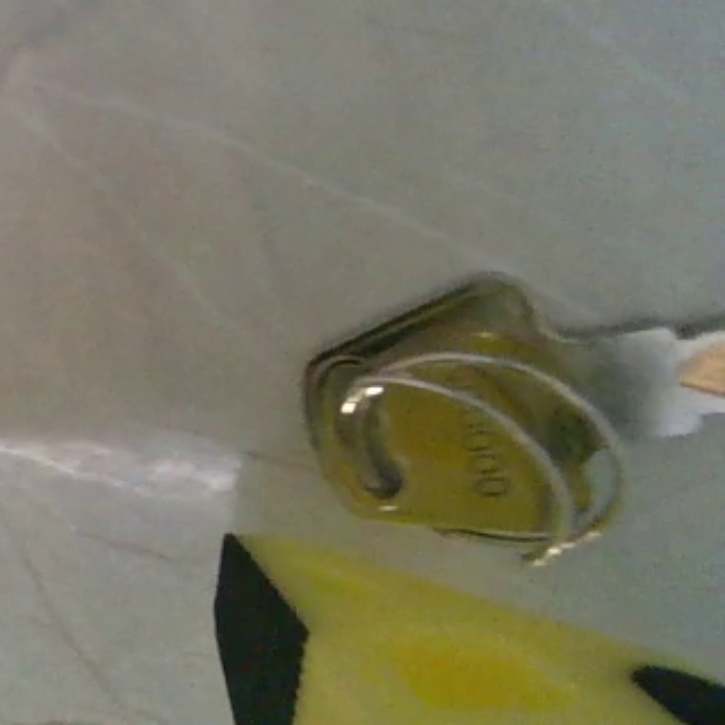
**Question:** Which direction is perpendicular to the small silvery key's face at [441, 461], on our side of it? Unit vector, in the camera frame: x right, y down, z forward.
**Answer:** x=0.02, y=0.41, z=-0.91

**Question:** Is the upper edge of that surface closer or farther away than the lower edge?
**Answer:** Closer.

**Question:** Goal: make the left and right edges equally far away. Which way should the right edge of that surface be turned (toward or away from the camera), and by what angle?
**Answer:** Turn it 5 degrees toward the camera.

